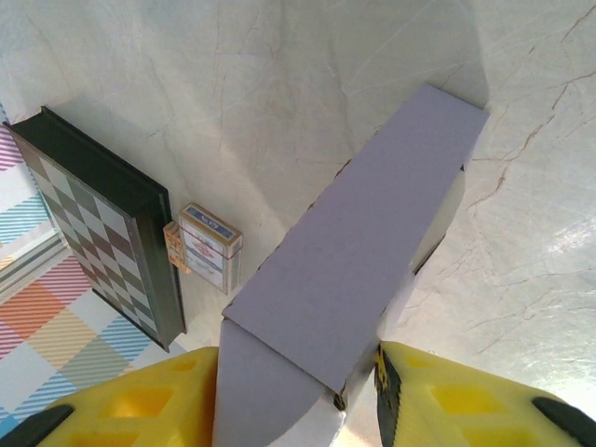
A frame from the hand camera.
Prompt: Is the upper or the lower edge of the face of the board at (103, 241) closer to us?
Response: upper

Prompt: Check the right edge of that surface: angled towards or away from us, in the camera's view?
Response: towards

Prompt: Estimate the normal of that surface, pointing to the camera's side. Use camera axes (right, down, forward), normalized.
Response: x=-0.53, y=0.59, z=-0.60

